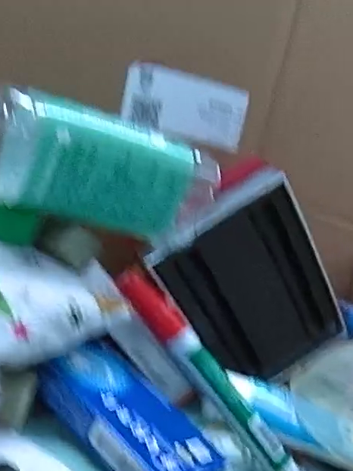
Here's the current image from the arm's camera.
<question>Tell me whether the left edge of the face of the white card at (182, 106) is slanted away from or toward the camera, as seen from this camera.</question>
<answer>Toward the camera.</answer>
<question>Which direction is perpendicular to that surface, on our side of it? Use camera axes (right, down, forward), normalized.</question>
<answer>(0.41, 0.26, -0.87)</answer>
